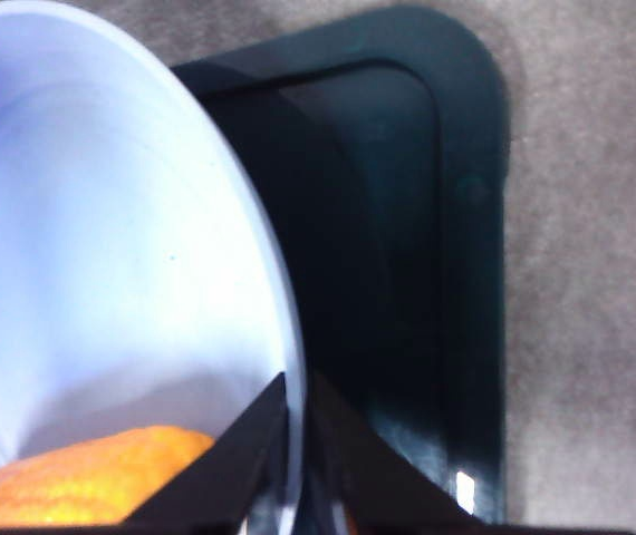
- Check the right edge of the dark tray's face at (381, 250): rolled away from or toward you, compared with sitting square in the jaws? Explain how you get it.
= Normal (right, down, forward): [-0.50, 0.11, -0.86]
Line between the fingertips: [1.00, 0.01, 0.05]
Result: toward me
